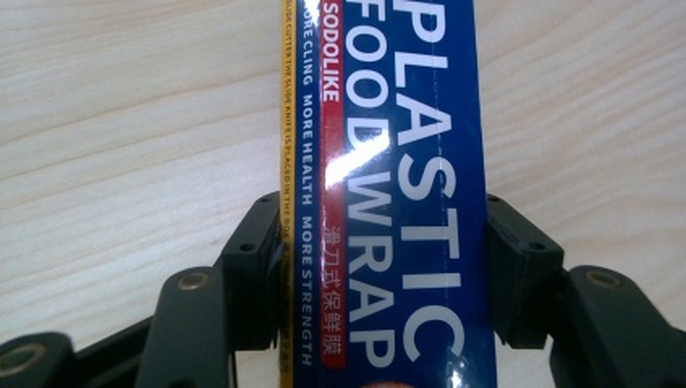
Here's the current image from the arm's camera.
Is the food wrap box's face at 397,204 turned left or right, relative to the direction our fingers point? right
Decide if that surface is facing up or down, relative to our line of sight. up
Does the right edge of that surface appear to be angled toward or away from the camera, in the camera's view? away from the camera
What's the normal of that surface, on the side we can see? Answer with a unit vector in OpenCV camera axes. (0.12, -0.18, -0.98)
